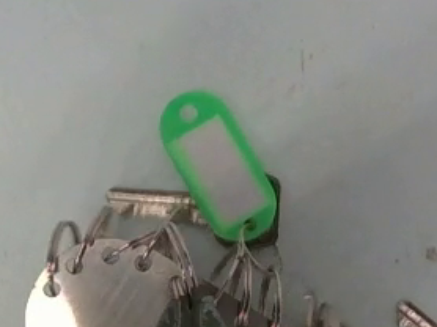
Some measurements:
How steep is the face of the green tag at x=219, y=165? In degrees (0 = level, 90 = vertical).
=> 5 deg
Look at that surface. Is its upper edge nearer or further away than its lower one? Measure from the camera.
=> further away
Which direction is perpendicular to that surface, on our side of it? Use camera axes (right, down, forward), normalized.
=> x=-0.04, y=-0.23, z=-0.97
